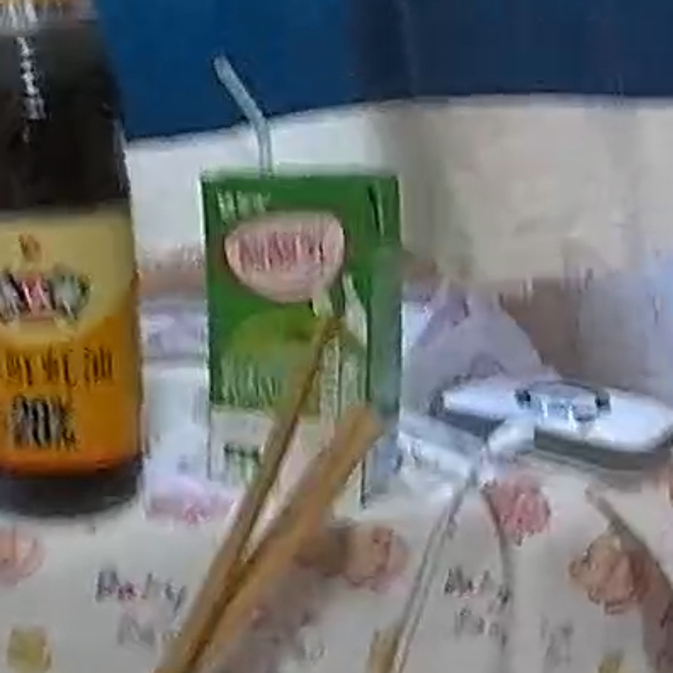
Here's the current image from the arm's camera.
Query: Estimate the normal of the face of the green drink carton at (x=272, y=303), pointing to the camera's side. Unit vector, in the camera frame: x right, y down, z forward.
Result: (-0.35, 0.16, -0.92)
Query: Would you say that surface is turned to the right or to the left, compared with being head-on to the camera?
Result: To the left.
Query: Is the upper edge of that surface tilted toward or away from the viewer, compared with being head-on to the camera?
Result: Toward the viewer.
